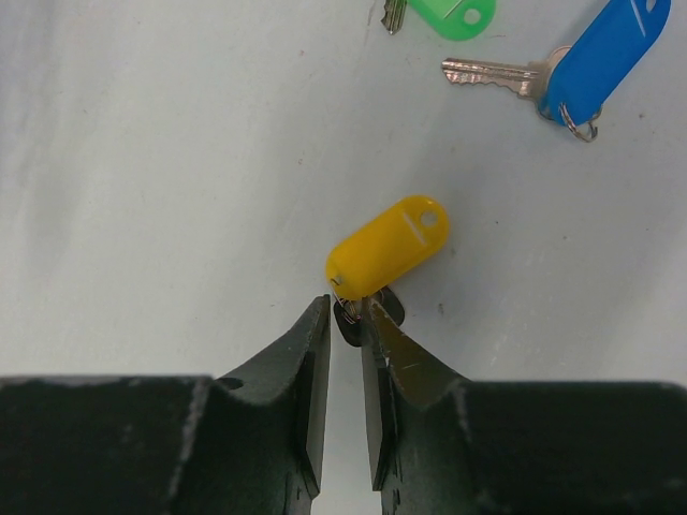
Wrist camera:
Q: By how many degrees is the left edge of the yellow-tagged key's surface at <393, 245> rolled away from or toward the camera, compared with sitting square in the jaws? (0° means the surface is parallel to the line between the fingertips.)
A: away from the camera by 12 degrees
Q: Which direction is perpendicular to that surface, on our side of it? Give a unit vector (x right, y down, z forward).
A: (-0.23, -0.04, -0.97)
